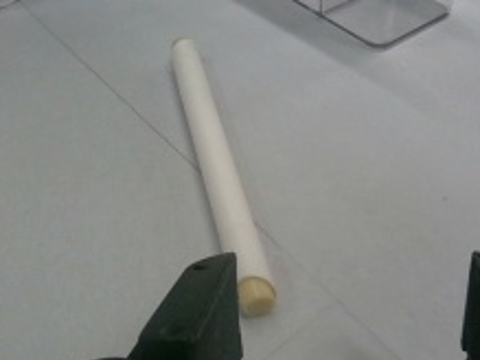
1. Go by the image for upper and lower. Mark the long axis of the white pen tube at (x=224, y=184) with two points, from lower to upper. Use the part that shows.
(x=265, y=313) and (x=177, y=40)
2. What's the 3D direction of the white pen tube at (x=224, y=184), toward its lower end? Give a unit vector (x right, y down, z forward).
[0.22, 0.65, -0.73]
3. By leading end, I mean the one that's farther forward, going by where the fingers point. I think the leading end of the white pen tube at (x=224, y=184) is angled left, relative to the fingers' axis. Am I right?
Yes.
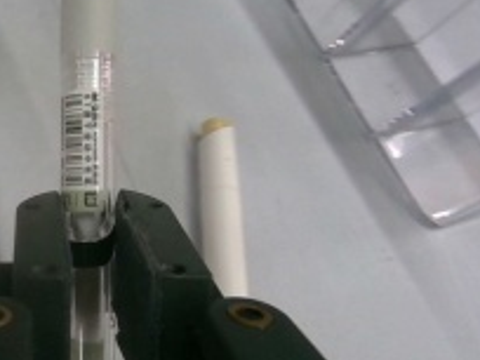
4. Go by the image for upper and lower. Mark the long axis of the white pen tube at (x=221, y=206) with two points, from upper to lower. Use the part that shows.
(x=214, y=118) and (x=228, y=295)
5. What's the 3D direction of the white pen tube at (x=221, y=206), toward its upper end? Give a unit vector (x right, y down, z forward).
[-0.09, -0.90, 0.43]
